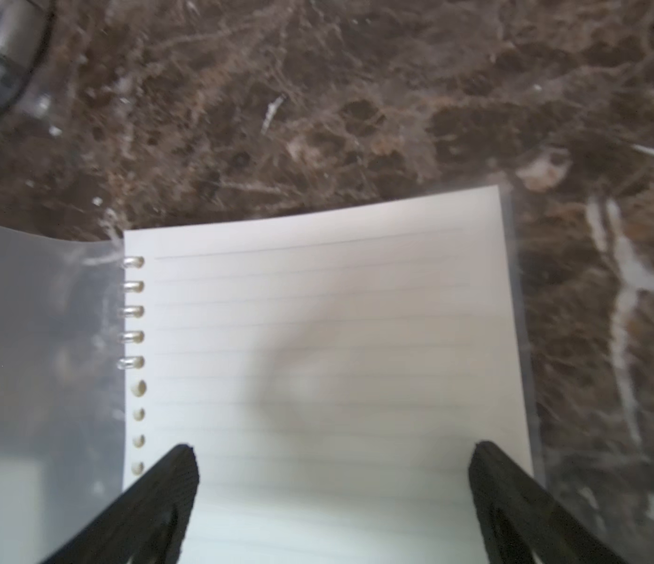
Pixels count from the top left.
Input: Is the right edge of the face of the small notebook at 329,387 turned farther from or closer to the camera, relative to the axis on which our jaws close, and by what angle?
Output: 14° closer
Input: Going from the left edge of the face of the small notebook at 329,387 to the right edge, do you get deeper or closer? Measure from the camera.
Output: closer
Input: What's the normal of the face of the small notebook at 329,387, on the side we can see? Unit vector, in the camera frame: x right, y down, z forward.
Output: (-0.27, -0.13, -0.95)
